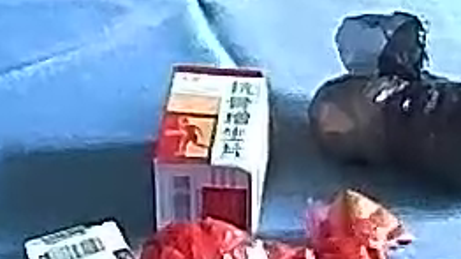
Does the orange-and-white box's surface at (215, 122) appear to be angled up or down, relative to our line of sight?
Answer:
Up
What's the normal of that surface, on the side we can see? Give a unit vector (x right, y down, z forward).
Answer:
[0.02, -0.82, -0.58]
